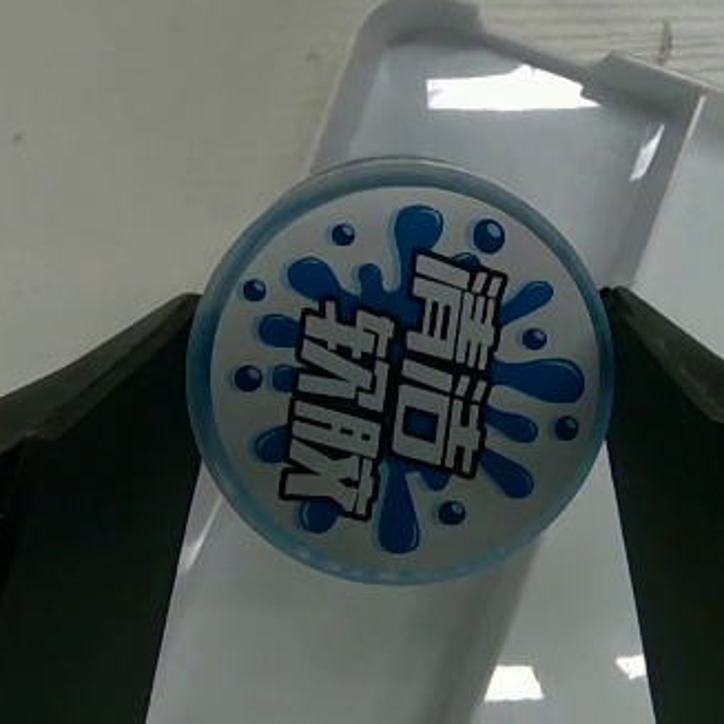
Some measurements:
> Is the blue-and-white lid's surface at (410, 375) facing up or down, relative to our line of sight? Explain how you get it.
Normal (right, down, forward): x=-0.04, y=0.24, z=-0.97
Result: down
